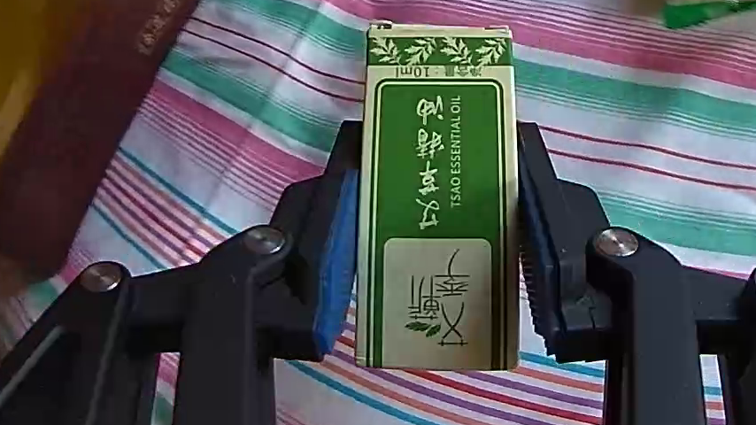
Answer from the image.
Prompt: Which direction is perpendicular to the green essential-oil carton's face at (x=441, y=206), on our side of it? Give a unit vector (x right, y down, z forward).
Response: (-0.14, -0.08, -0.99)

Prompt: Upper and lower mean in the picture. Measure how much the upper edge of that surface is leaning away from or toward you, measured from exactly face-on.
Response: Away by 5 deg.

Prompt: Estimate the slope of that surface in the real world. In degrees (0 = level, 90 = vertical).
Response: 15 deg.

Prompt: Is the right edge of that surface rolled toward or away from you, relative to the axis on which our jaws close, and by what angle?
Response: Toward by 3 deg.

